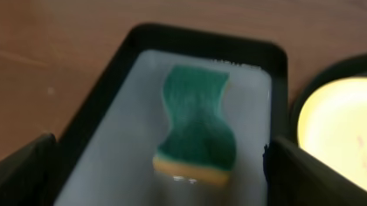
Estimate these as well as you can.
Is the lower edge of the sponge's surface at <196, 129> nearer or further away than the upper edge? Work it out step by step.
Normal (right, down, forward): x=-0.02, y=-0.60, z=-0.80
Result: nearer

